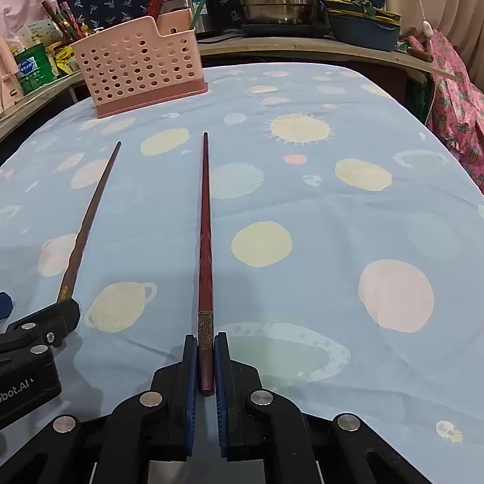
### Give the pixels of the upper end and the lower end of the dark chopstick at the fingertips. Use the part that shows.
(205, 132) and (206, 395)

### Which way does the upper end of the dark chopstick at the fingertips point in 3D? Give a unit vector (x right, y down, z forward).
[-0.09, -0.71, 0.70]

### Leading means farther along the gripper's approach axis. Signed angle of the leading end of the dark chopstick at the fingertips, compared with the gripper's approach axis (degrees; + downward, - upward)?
-37

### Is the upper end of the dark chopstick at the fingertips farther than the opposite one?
Yes

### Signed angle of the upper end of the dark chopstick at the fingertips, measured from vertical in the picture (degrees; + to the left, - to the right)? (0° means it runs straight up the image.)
0

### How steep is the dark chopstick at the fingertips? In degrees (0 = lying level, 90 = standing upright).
1°

